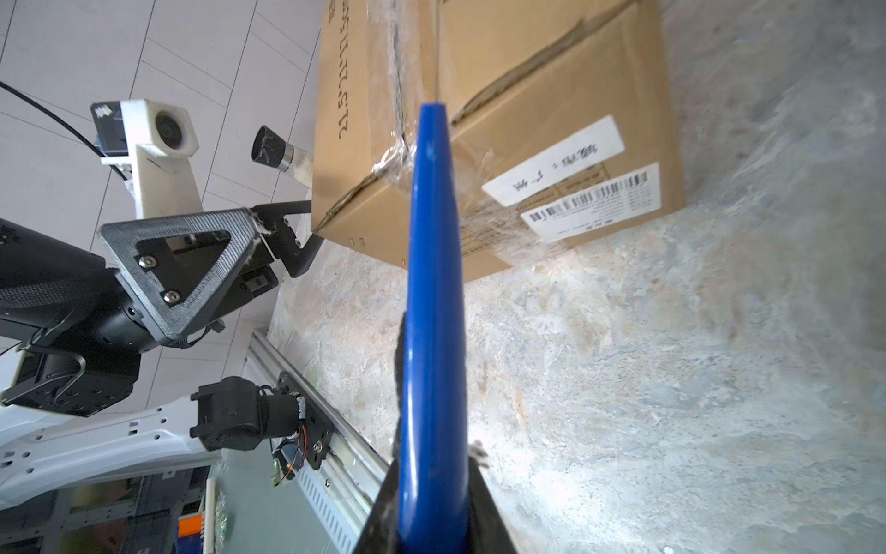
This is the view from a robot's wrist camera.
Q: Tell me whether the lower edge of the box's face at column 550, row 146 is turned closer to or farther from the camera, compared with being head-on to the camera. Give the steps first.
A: Normal (right, down, forward): [0.03, 0.94, -0.34]
Result: Farther from the camera.
